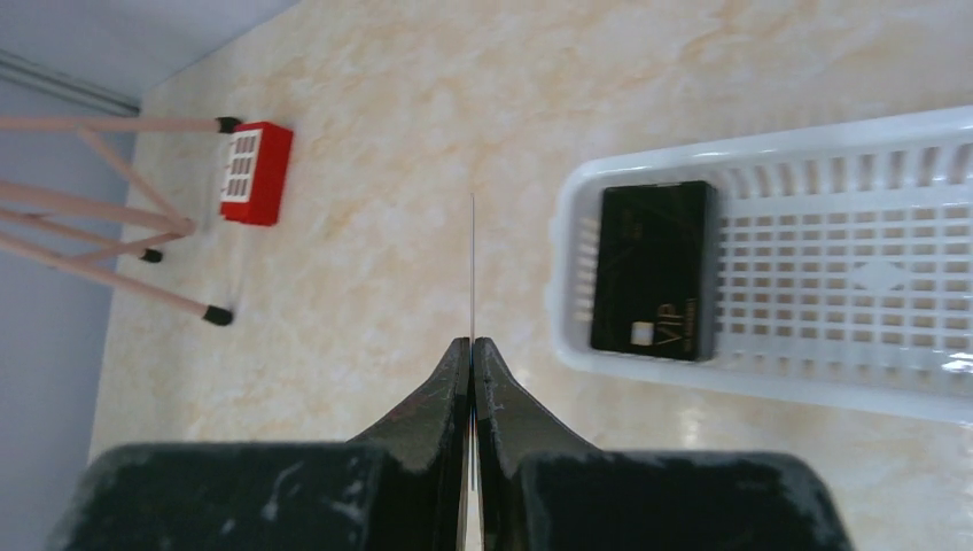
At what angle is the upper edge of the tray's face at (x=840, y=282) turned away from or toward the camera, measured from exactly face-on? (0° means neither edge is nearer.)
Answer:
6° away
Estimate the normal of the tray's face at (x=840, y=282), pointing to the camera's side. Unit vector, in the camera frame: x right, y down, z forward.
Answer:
x=-0.60, y=-0.12, z=-0.79
